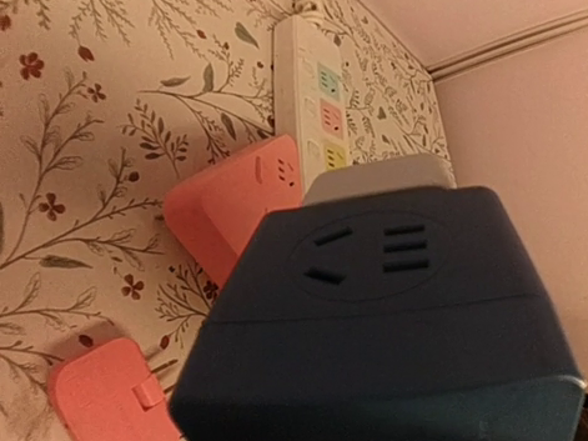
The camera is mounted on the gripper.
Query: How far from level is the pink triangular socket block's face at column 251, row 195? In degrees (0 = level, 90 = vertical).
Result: 11°
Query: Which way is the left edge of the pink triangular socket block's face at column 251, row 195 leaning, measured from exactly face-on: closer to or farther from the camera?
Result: Closer
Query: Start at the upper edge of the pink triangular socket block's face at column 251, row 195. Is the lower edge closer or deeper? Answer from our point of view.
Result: Closer
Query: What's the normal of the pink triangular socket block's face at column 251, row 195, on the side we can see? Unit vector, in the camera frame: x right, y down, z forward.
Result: x=0.86, y=-0.21, z=-0.46
